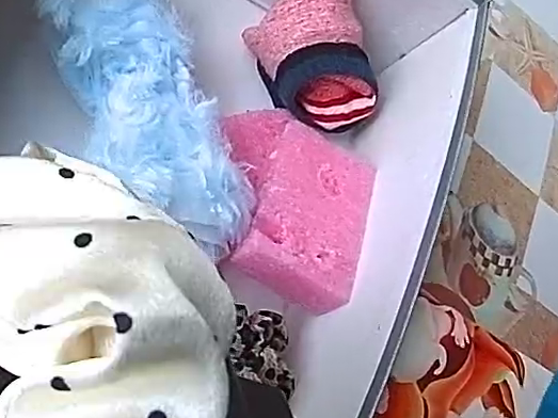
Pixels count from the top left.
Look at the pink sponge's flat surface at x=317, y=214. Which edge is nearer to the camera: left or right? Left.
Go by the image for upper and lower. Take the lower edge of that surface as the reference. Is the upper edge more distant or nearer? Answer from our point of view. More distant.
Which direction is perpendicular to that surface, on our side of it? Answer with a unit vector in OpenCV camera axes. x=0.46, y=-0.43, z=-0.78
